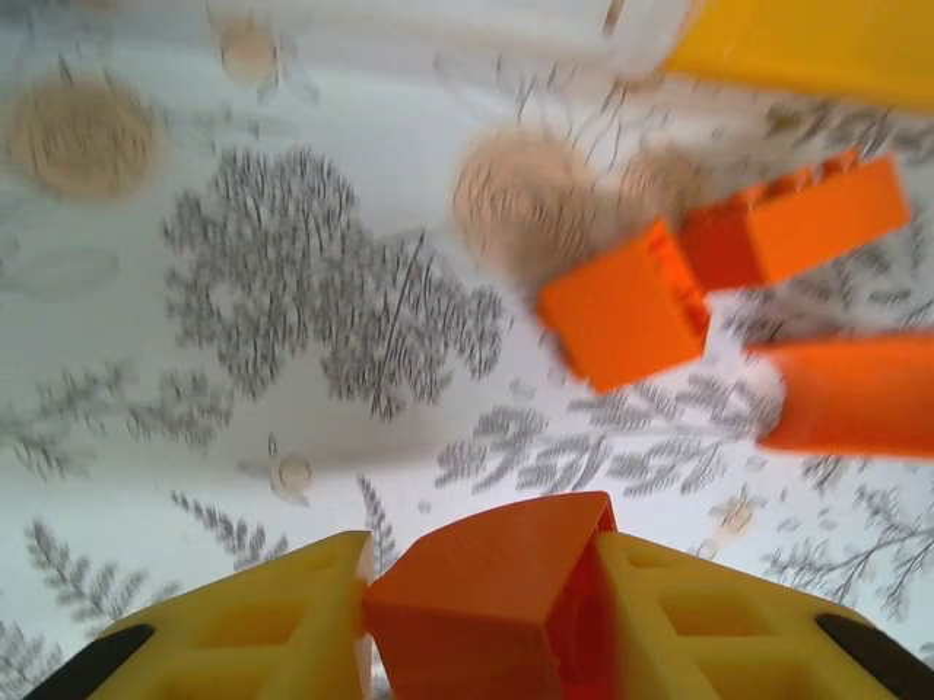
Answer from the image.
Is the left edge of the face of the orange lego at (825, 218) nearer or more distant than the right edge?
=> nearer
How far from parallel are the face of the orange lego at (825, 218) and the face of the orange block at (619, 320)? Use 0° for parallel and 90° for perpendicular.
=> 48 degrees
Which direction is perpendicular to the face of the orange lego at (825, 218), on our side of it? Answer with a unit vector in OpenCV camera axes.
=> x=0.24, y=0.03, z=-0.97
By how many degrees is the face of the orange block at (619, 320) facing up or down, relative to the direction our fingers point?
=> 1 degree down
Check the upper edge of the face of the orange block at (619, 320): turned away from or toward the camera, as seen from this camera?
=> toward
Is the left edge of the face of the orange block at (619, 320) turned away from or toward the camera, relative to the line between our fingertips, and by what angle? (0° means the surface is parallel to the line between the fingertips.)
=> 26 degrees away
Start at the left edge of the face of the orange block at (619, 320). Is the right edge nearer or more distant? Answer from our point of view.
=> nearer
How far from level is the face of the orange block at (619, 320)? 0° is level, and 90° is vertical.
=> 48 degrees
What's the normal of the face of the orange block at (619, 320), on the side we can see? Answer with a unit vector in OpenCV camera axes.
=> x=-0.45, y=0.41, z=-0.79
